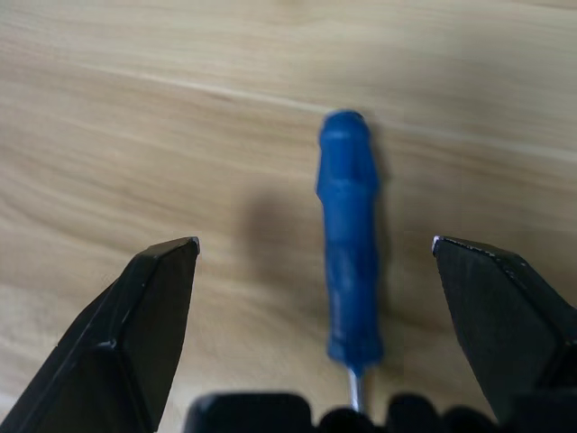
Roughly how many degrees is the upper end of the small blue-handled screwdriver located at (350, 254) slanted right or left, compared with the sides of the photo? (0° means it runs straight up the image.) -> 3° left
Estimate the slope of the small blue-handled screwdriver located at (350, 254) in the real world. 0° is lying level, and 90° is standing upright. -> 5°
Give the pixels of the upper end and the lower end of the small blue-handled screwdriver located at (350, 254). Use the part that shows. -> (344, 110) and (357, 410)
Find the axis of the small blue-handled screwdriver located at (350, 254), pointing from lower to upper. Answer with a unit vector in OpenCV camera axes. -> x=-0.01, y=-0.98, z=0.20
